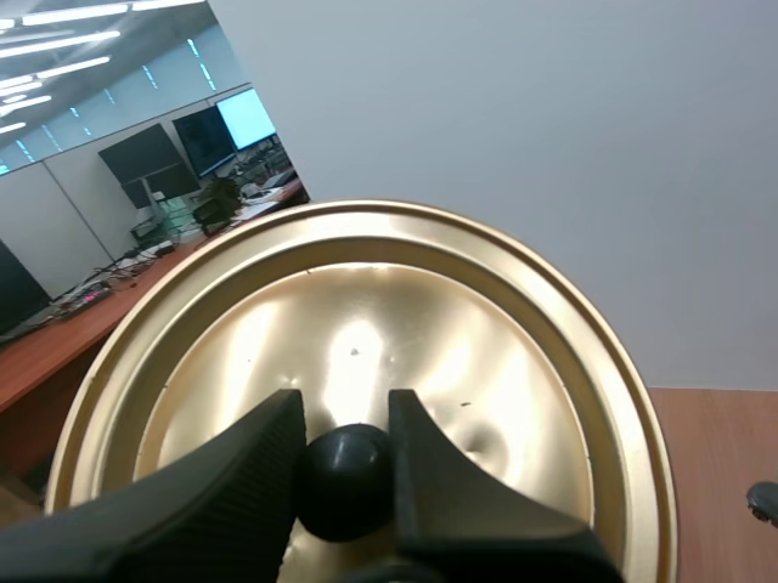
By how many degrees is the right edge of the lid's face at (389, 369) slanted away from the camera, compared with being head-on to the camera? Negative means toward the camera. -6
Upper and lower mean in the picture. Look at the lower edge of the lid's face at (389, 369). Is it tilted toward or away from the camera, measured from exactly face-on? Toward the camera
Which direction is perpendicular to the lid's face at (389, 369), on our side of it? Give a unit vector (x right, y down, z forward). [-0.10, -0.33, -0.94]
